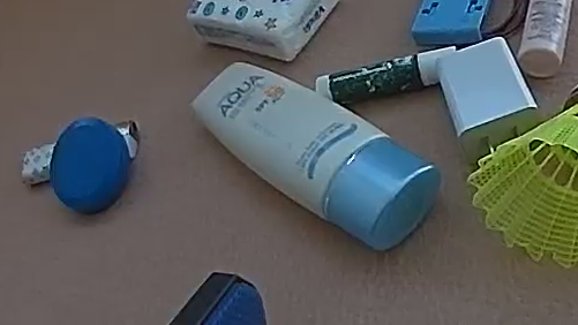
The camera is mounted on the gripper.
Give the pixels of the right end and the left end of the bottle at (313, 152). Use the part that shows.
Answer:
(422, 222) and (207, 78)
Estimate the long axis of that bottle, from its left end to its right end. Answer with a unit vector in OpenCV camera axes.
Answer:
[0.60, 0.42, -0.68]
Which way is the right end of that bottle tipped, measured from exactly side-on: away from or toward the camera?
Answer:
Toward
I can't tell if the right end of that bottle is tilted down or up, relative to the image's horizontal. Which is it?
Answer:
Down
